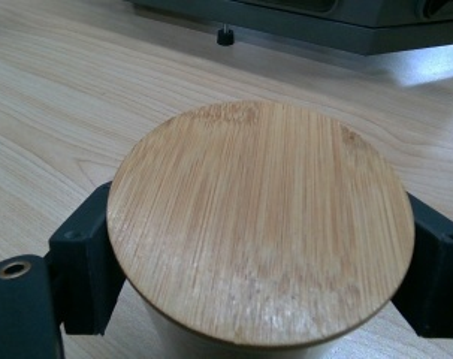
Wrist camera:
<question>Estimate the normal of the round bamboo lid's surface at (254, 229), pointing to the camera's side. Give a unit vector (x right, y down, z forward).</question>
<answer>x=0.02, y=-0.67, z=-0.74</answer>
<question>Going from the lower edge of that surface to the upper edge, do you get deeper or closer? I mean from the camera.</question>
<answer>deeper</answer>
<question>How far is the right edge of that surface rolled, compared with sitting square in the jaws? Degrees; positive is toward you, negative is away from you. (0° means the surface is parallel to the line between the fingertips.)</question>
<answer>1</answer>
